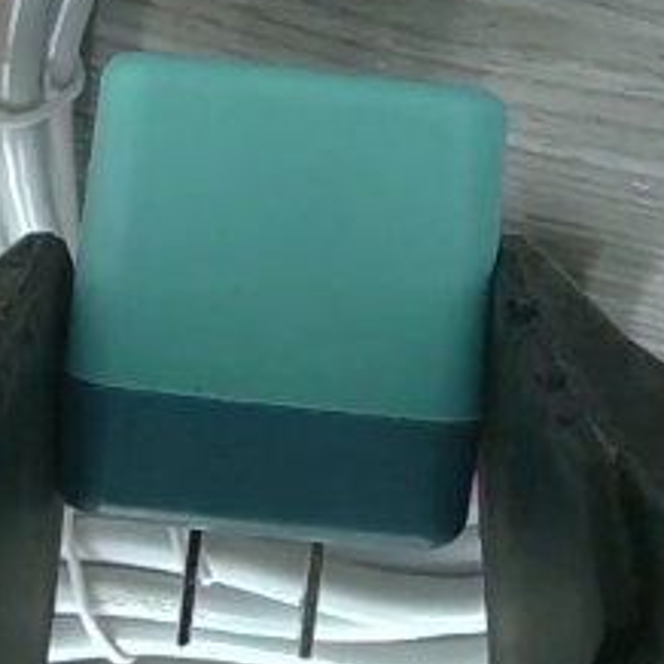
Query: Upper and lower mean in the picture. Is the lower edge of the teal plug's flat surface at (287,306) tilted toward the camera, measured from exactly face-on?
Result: No.
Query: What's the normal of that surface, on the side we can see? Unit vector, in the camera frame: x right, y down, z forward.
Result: x=0.01, y=0.16, z=-0.99
